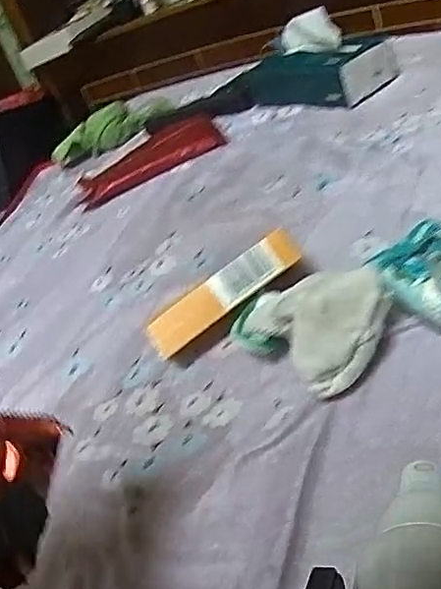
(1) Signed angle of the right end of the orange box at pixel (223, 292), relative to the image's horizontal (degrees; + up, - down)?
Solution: 37
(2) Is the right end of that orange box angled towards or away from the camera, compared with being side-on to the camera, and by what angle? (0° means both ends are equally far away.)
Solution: Away by 5 degrees
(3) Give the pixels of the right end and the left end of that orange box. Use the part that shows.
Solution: (294, 241) and (154, 346)
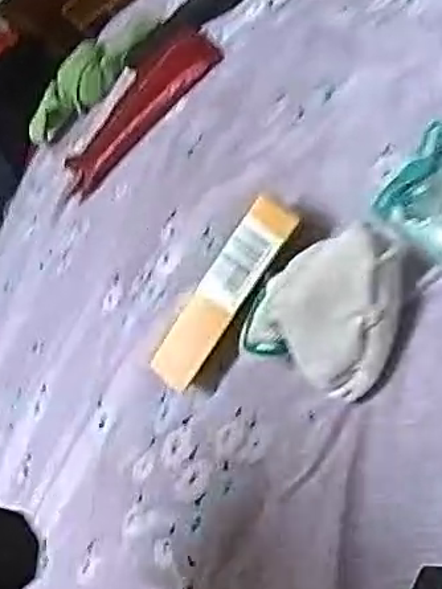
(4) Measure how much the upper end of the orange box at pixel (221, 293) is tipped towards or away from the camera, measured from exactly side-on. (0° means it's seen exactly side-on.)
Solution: Towards by 7 degrees
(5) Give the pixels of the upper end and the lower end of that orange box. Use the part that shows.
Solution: (281, 204) and (164, 384)
